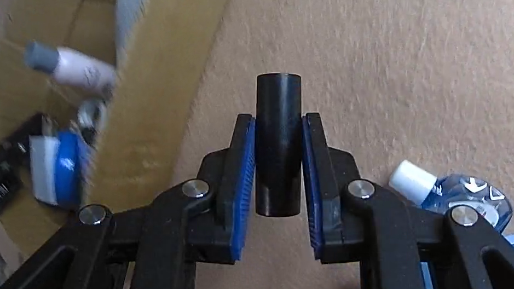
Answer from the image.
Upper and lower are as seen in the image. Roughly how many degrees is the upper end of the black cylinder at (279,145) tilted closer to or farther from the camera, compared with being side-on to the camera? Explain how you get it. Ends: upper (281,72); lower (277,218)
Axis, lower to upper (right, down, forward): x=0.03, y=-0.99, z=-0.16
Result: 10° closer to the camera
